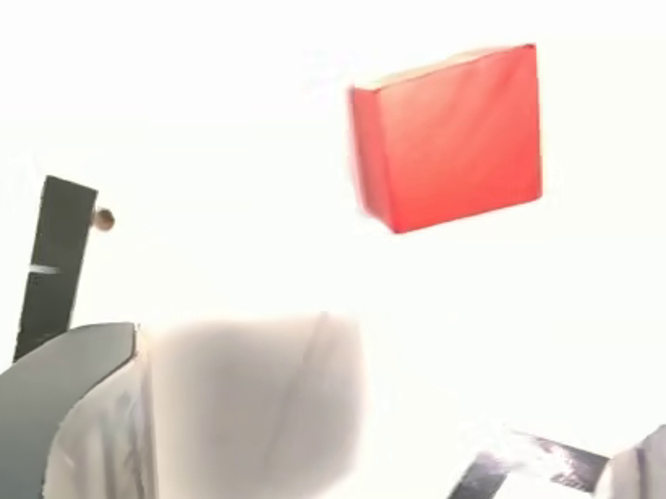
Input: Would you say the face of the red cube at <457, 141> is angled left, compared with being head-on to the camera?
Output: no
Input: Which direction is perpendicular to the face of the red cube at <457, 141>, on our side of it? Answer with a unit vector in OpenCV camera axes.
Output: (0.17, 0.21, -0.96)
